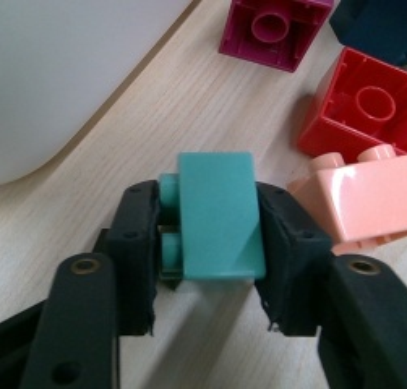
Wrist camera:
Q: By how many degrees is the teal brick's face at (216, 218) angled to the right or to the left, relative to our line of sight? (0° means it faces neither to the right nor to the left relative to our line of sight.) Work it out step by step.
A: Normal (right, down, forward): (0.11, -0.34, -0.94)
Result: 9° right
